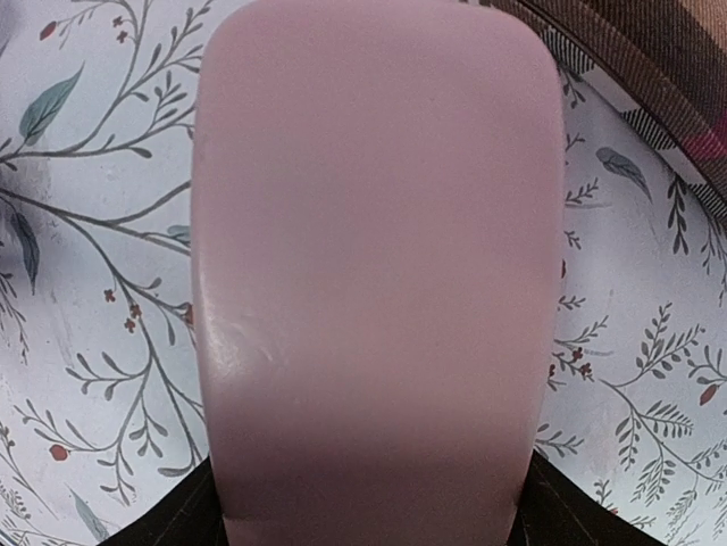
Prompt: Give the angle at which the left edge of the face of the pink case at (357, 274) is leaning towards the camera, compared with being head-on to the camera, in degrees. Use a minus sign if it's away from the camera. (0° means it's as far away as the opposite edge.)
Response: 0

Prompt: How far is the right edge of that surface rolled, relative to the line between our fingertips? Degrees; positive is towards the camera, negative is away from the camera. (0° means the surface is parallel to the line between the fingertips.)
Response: -2

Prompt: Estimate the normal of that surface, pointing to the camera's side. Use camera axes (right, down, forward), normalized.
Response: x=0.02, y=0.13, z=-0.99

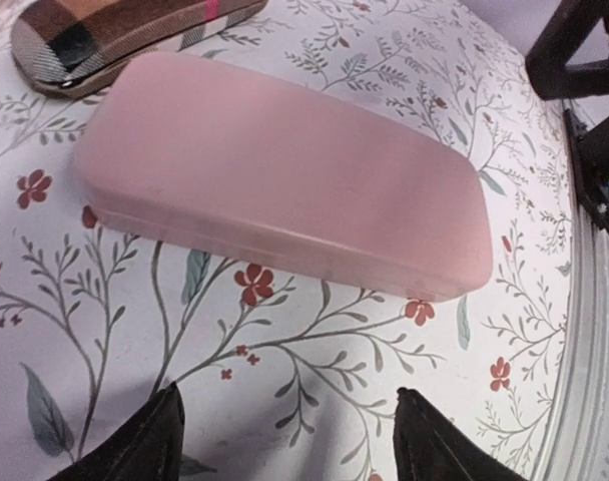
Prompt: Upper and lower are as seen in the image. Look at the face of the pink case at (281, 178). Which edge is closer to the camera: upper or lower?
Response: the lower edge

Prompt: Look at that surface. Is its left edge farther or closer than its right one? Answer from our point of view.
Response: closer

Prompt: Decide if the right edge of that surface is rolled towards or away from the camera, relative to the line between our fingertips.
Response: away from the camera

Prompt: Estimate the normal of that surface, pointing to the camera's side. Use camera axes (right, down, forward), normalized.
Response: x=0.34, y=-0.36, z=-0.87

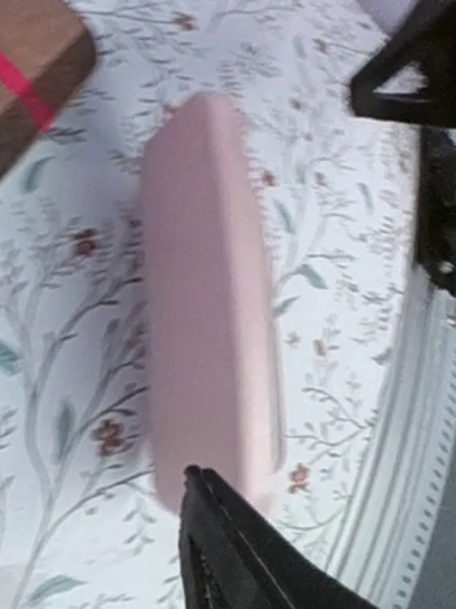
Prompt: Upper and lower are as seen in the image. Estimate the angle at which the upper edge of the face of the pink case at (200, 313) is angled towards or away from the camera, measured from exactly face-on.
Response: 0 degrees

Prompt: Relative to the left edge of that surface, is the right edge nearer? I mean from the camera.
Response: yes

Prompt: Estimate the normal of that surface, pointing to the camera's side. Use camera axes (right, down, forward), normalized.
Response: x=-0.73, y=0.00, z=-0.69

